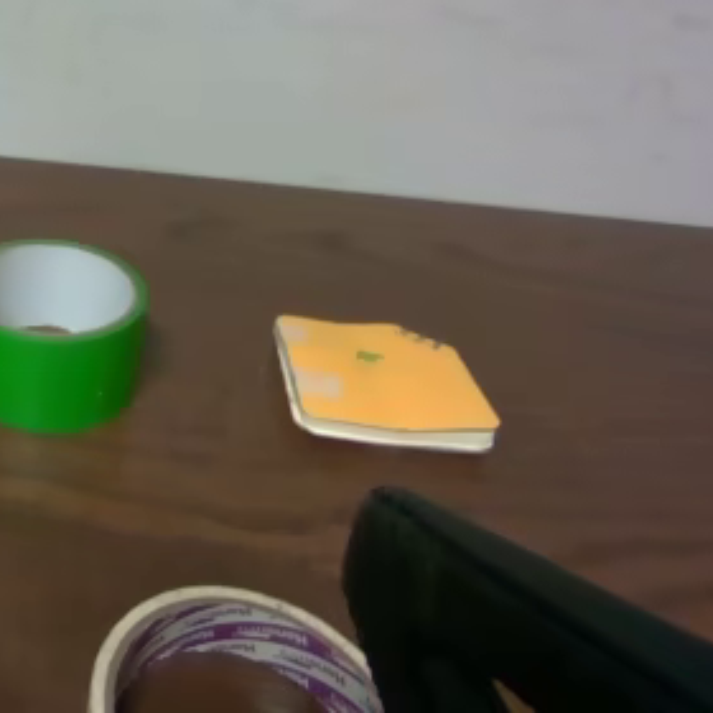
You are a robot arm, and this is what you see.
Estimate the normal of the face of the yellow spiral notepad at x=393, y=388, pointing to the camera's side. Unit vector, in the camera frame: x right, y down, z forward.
x=0.19, y=-0.81, z=-0.55
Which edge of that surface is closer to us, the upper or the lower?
Lower.
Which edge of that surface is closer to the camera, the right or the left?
Left.
